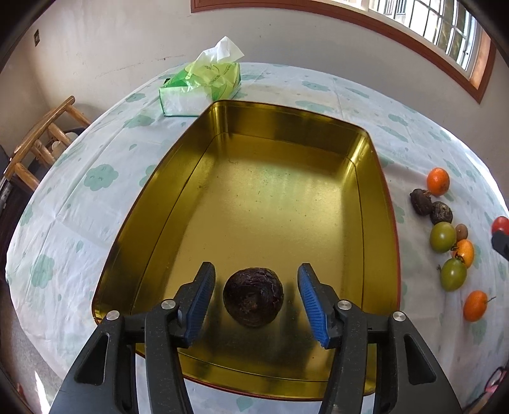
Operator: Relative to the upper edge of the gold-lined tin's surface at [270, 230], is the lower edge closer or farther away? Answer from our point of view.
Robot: closer
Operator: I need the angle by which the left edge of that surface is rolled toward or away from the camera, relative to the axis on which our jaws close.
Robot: 2 degrees toward
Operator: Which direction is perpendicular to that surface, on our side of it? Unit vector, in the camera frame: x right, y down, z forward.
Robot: x=0.04, y=-0.56, z=-0.83
